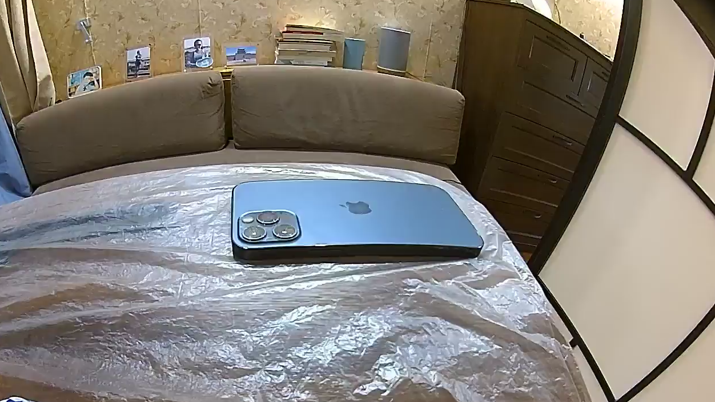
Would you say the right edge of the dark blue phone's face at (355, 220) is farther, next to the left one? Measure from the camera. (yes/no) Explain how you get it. Normal (right, down, forward): [0.16, -0.86, -0.48]
Result: yes
